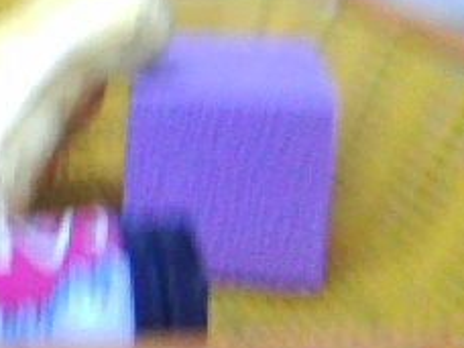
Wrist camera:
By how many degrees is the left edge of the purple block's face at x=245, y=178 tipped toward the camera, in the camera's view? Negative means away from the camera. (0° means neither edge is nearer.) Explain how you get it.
Normal (right, down, forward): x=0.05, y=0.36, z=-0.93
Result: 4

